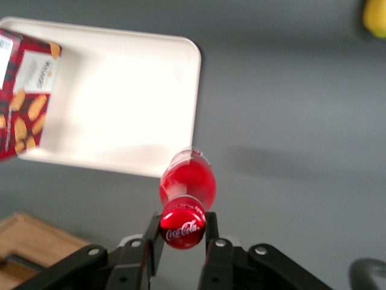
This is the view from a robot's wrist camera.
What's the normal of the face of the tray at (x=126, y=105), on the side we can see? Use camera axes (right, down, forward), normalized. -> [-0.07, 0.24, -0.97]
